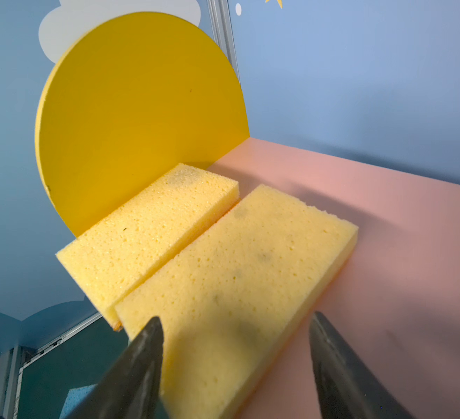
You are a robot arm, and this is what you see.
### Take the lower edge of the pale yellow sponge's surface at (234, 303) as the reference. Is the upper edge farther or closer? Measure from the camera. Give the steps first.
Normal (right, down, forward): x=-0.18, y=-0.71, z=-0.68
Result: Farther.

